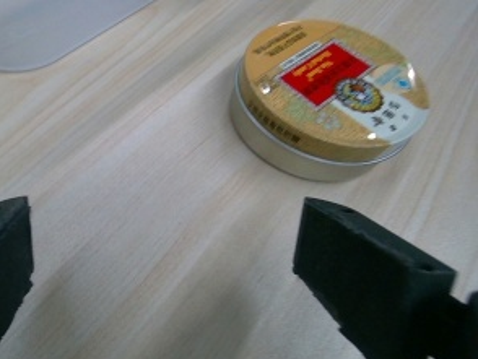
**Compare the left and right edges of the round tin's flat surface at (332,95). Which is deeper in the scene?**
right

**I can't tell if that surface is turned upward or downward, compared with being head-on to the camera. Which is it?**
up

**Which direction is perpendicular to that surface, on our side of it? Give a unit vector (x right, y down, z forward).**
[0.28, -0.52, -0.81]

